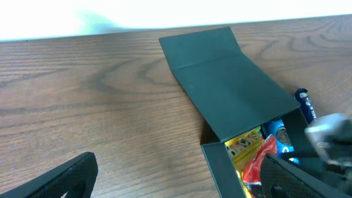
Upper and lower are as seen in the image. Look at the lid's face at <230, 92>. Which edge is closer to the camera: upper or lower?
Lower

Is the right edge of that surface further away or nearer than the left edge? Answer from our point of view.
Further away

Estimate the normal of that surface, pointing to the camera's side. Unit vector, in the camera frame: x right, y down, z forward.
x=0.10, y=-0.65, z=-0.75

